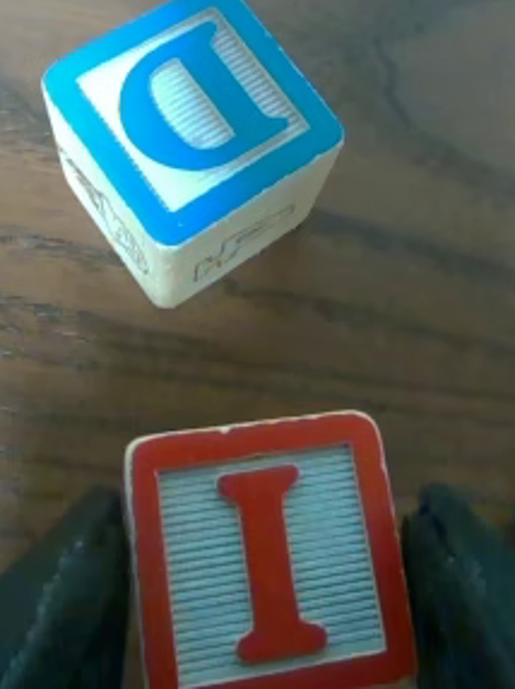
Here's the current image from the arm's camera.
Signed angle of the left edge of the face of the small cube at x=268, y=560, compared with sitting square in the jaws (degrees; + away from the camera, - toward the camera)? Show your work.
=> Normal (right, down, forward): [0.13, -0.23, -0.96]
Line between the fingertips: [1.00, 0.01, 0.00]
Result: -8
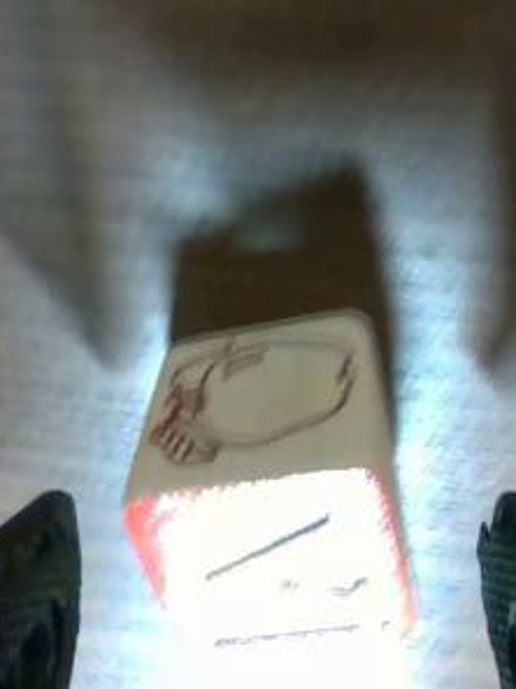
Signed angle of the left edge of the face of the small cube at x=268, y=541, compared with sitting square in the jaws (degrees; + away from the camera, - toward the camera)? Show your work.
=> Normal (right, down, forward): [-0.08, 0.44, -0.90]
Line between the fingertips: [1.00, 0.01, -0.02]
Result: 3
